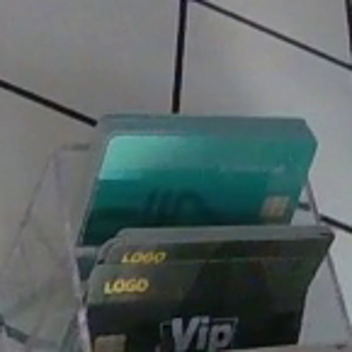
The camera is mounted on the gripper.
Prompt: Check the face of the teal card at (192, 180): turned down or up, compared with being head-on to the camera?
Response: Down

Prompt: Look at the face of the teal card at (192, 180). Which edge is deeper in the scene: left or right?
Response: Right

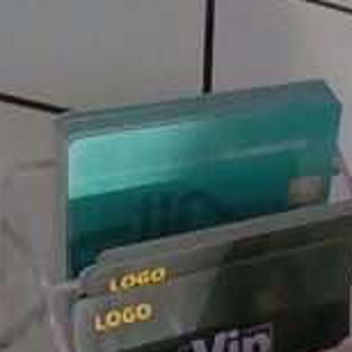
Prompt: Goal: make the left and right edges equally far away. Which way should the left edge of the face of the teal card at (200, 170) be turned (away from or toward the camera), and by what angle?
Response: Turn it away from the camera by 32 degrees

